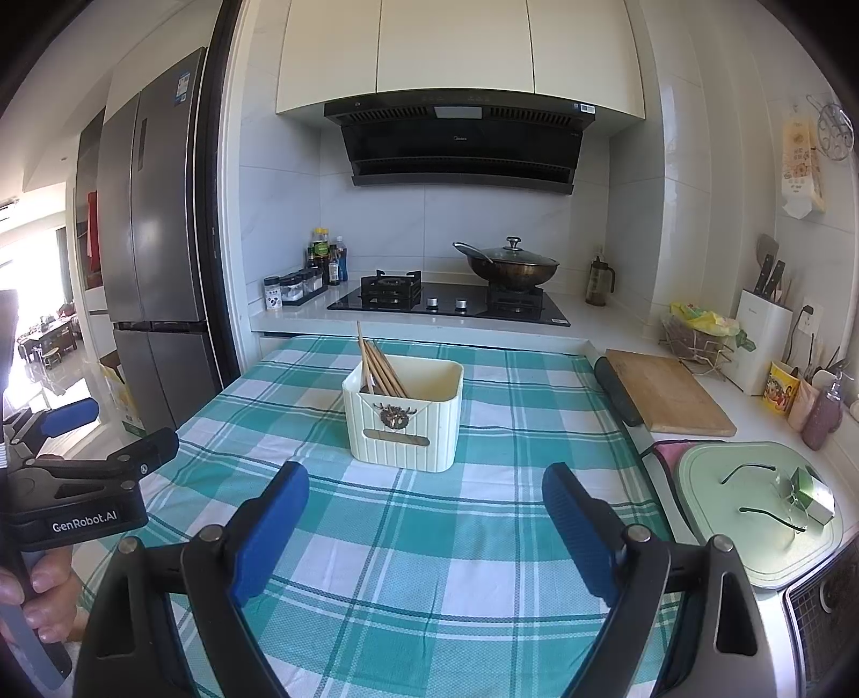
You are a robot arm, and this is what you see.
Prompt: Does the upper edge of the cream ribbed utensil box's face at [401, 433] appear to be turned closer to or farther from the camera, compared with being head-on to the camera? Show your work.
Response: Normal (right, down, forward): [-0.18, 0.39, -0.90]
Result: Closer to the camera

